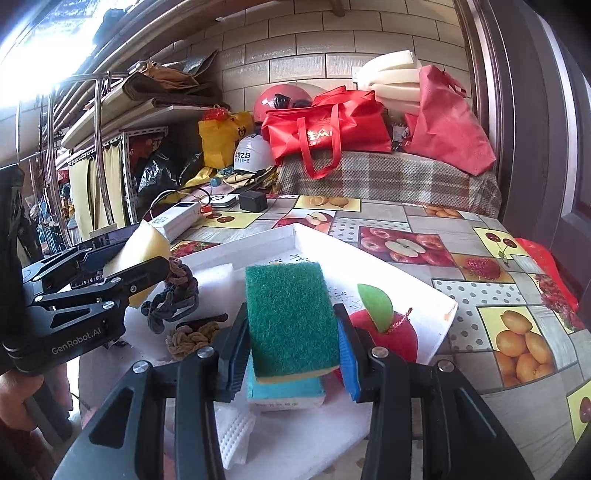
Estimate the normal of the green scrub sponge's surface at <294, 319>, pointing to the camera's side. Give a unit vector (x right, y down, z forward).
[0.07, -0.64, -0.76]
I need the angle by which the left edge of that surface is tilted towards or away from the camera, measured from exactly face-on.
Towards by 4 degrees.
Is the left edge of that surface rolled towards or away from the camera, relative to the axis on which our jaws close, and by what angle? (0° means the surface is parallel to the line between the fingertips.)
Towards by 3 degrees.
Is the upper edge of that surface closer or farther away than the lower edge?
Farther away.
